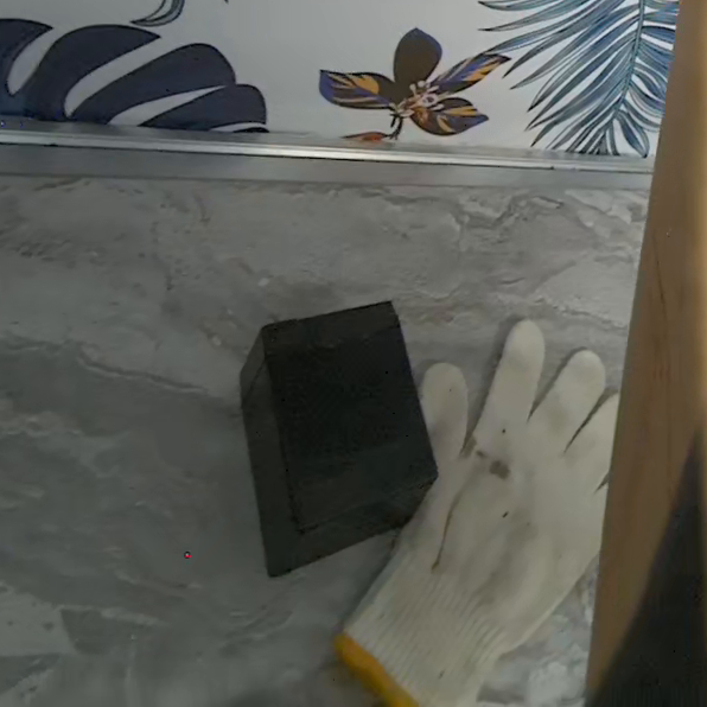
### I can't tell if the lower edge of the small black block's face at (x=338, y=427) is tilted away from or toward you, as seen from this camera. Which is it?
toward me

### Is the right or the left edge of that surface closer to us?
the left edge

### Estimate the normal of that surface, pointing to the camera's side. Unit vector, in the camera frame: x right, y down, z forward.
x=0.19, y=-0.50, z=-0.85

